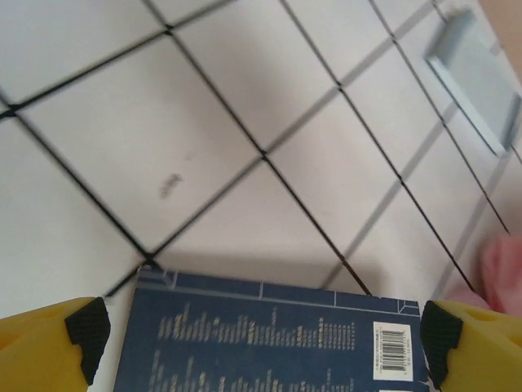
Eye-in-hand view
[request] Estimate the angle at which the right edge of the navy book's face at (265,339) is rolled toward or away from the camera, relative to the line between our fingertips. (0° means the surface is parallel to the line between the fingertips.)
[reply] 21 deg away from the camera
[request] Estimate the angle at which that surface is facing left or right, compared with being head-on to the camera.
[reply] 21 deg right
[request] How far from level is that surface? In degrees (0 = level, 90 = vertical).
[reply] 10 deg
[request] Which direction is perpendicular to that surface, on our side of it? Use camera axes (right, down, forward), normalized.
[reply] x=0.35, y=-0.26, z=-0.90
